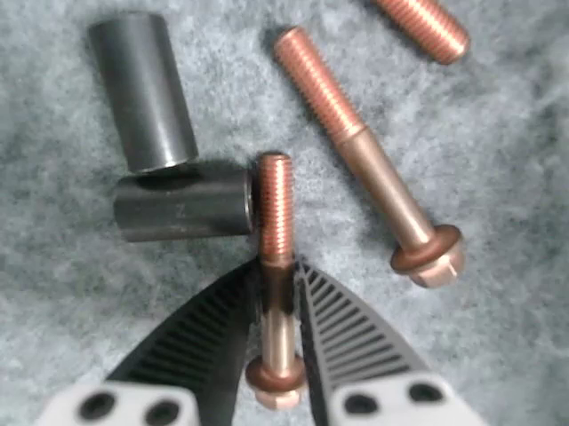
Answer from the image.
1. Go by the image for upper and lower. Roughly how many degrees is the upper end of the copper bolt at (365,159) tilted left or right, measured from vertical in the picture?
34° left.
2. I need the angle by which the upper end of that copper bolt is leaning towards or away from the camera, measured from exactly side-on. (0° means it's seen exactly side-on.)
12° towards.
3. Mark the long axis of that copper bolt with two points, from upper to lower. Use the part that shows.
(283,34) and (448,283)
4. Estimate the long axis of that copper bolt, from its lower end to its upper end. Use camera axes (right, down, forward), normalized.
x=-0.58, y=-0.80, z=-0.17
